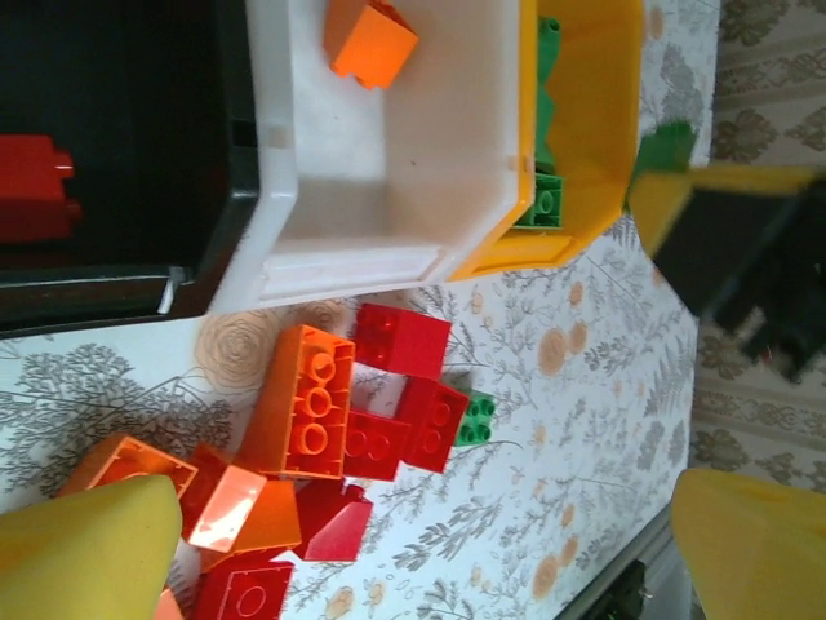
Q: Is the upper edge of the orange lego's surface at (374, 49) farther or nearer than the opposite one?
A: nearer
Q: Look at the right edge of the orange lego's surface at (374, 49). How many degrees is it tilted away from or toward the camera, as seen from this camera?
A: away by 20 degrees
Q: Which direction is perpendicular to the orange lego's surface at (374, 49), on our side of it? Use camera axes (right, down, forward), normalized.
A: [0.35, 0.82, -0.46]
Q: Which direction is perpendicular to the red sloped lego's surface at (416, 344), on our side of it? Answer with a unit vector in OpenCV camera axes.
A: [0.67, 0.12, -0.73]
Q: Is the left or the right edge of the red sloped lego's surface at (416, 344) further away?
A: right
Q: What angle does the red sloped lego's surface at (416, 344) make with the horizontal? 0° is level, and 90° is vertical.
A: 1 degree
